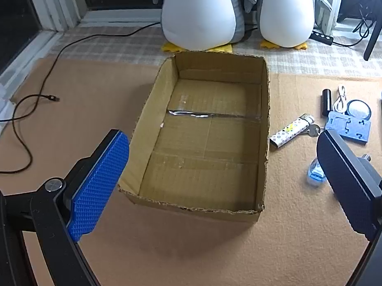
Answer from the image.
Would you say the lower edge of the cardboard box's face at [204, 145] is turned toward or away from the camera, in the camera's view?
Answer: toward
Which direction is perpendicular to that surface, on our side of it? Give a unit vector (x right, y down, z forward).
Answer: x=-0.12, y=-0.53, z=-0.84
